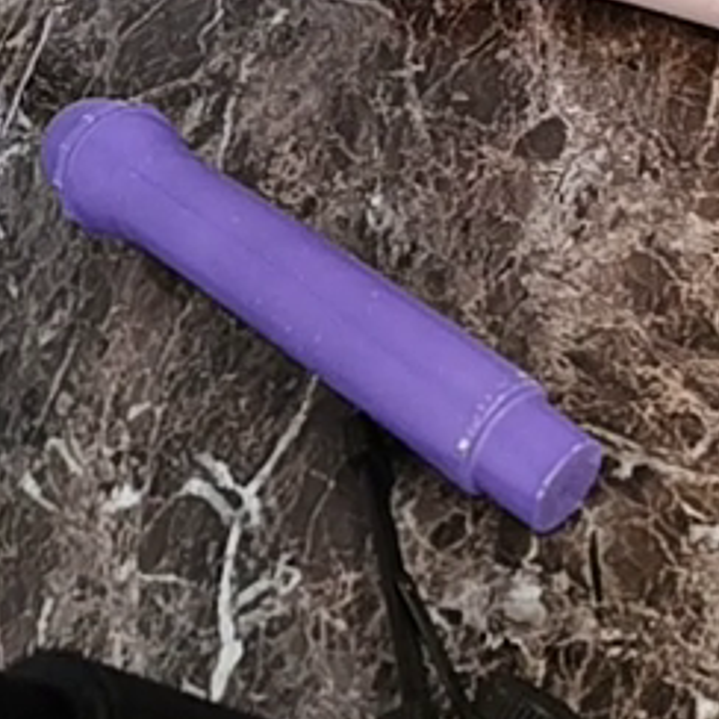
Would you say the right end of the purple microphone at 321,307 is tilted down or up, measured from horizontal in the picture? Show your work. Ends: right 582,501; left 50,125
Result: Down
